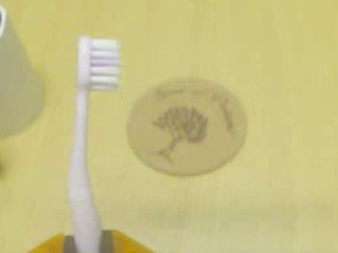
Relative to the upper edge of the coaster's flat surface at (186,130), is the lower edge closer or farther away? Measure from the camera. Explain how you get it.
Normal (right, down, forward): (-0.07, -0.53, -0.84)
Result: closer

